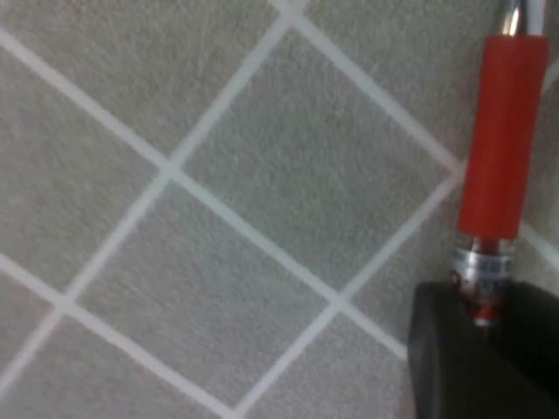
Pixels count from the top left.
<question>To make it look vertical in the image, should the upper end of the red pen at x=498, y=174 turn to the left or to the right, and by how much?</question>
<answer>Turn it 9 deg to the left</answer>
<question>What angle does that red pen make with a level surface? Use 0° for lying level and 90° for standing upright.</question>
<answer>7 deg</answer>
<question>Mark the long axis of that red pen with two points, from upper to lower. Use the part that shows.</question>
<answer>x=526, y=0 and x=471, y=336</answer>
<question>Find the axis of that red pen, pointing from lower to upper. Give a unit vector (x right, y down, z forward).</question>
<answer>[0.09, -0.98, -0.15]</answer>
